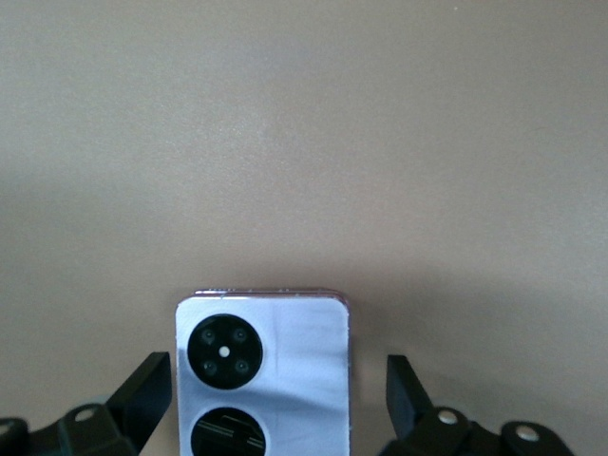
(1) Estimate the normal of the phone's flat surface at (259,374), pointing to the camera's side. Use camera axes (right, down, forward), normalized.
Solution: (-0.01, 0.01, -1.00)
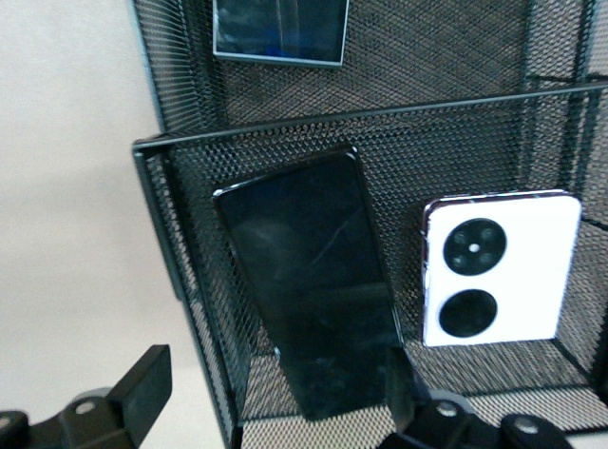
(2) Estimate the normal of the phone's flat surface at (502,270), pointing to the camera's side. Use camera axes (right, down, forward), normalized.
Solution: (0.00, 0.38, -0.93)
